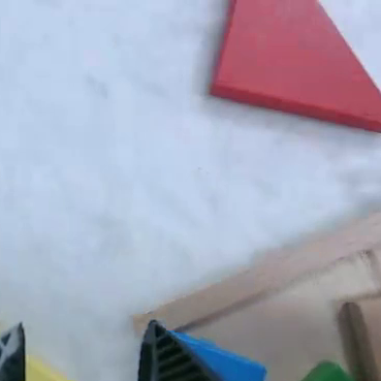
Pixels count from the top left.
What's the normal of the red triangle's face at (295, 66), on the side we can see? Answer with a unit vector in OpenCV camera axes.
(0.18, -0.13, -0.97)
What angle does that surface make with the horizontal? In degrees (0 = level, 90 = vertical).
2°.
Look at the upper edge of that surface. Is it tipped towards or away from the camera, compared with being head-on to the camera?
Away.
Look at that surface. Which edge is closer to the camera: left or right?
Left.
